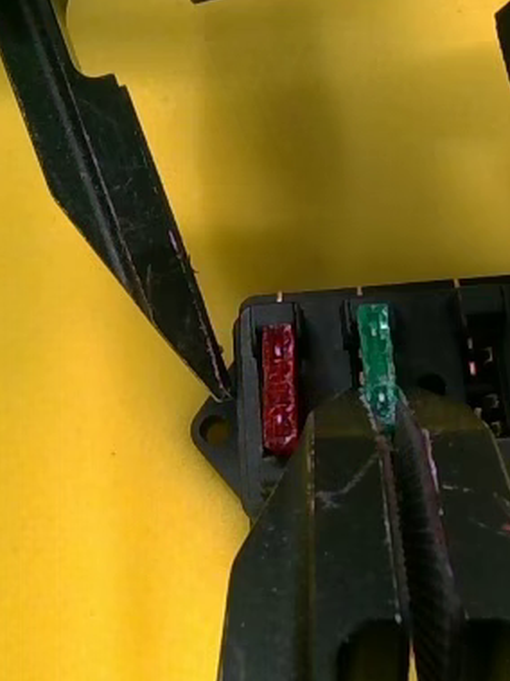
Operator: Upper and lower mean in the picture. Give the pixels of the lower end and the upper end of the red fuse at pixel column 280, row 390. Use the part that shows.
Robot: column 280, row 455 and column 279, row 325
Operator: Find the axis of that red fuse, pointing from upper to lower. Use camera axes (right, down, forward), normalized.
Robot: [0.00, 0.96, -0.28]
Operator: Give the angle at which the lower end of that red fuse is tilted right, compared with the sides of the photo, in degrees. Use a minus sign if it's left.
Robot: 1
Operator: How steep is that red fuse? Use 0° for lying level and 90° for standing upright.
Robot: 4°
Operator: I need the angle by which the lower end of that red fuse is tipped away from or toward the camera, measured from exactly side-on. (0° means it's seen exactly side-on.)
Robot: Toward by 12°
